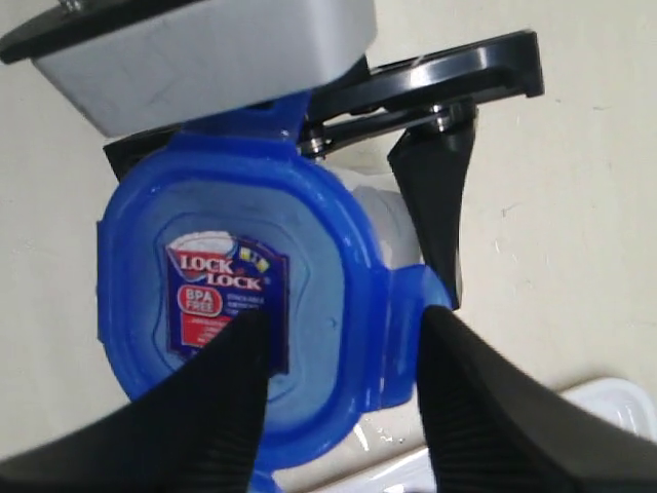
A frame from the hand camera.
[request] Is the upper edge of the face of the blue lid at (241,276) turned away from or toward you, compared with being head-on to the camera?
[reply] toward me
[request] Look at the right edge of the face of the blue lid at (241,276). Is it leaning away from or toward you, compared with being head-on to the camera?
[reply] toward me
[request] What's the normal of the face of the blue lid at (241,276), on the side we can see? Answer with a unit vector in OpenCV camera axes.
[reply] (-0.23, 0.24, -0.94)
